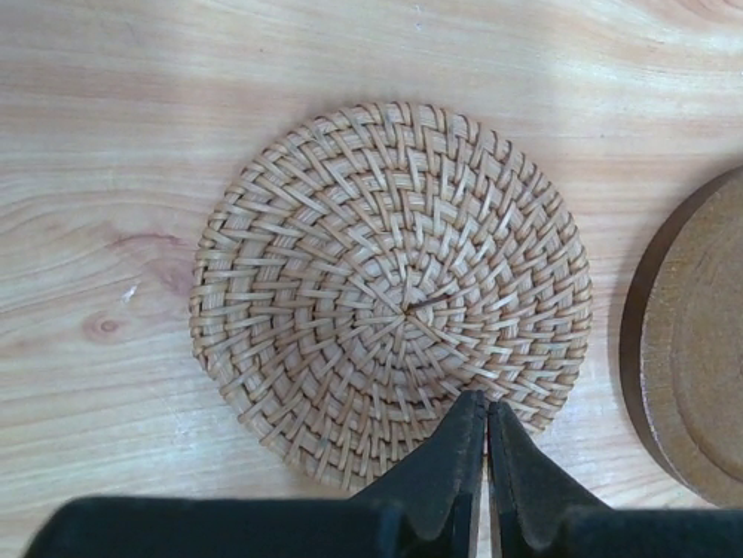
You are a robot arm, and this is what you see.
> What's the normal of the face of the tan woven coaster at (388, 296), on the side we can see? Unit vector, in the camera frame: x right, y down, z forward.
[0.08, 0.03, -1.00]
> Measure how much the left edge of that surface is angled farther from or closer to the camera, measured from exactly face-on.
Closer by 6°
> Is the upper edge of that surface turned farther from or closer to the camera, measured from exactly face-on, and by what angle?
Closer by 3°
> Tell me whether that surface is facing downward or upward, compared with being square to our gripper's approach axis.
Up
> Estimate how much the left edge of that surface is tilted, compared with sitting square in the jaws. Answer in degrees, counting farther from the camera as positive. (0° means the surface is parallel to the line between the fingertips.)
-16
